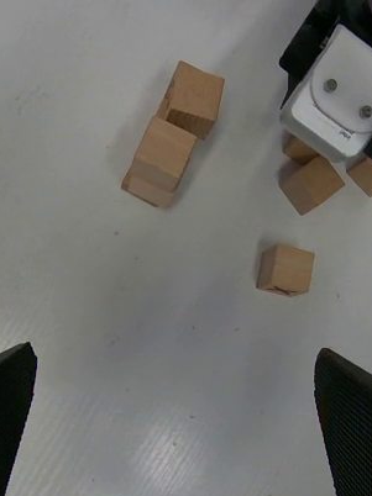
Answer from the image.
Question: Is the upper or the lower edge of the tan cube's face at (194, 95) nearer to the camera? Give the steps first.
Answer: Normal (right, down, forward): (0.22, -0.22, -0.95)
Result: Lower.

